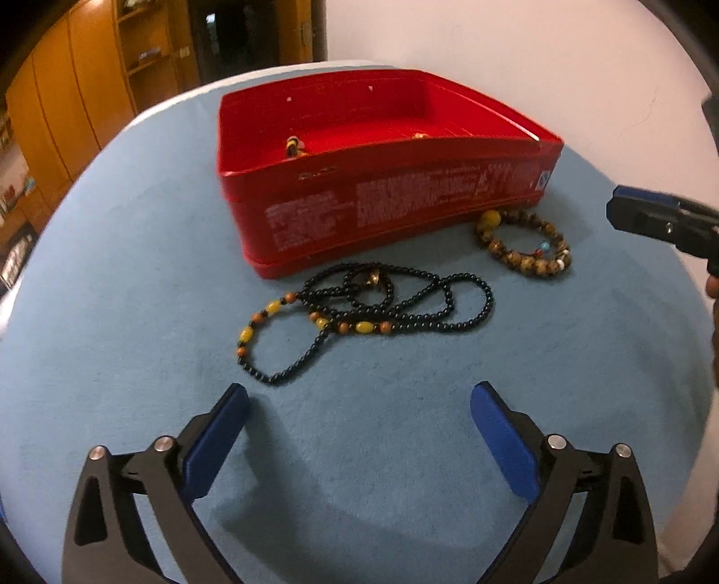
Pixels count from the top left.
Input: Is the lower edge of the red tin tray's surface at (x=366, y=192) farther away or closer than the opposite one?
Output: farther away
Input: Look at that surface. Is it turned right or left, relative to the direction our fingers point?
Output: right
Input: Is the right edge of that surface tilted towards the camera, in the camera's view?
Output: no
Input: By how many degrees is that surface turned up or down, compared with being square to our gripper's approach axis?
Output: 40 degrees down
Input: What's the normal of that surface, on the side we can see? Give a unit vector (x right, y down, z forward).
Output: x=0.39, y=0.73, z=-0.56
